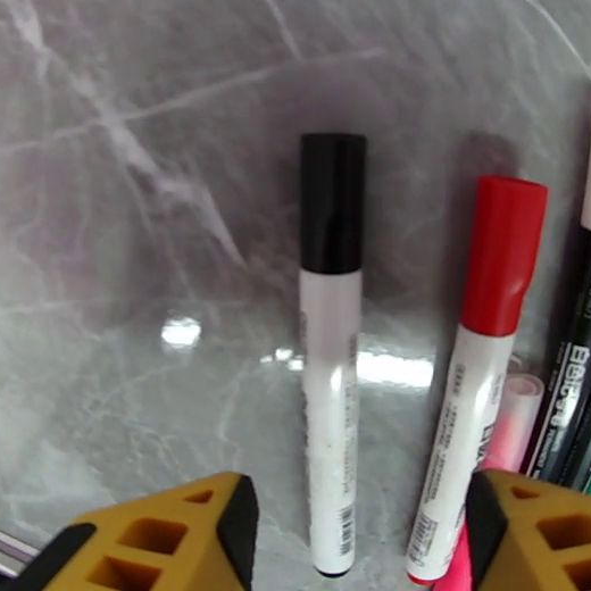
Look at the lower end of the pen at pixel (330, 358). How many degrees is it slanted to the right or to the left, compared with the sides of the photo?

0°.

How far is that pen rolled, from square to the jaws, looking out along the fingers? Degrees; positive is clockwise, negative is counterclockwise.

1

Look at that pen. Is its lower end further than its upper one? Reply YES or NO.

YES

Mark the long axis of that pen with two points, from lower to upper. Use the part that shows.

(334, 576) and (333, 133)

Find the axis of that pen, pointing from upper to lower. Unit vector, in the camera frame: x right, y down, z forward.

[0.02, 0.93, 0.36]

